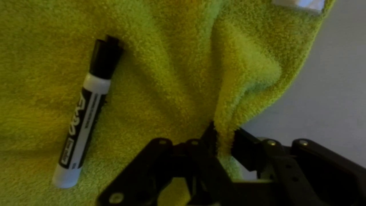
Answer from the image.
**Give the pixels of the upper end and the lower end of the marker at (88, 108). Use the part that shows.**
(113, 37) and (61, 188)

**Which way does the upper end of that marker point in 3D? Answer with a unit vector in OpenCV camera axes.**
x=0.41, y=-0.88, z=-0.25

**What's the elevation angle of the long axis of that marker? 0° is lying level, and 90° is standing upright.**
0°

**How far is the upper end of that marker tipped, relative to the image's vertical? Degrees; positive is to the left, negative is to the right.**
-19

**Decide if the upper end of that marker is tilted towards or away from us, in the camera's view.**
Towards

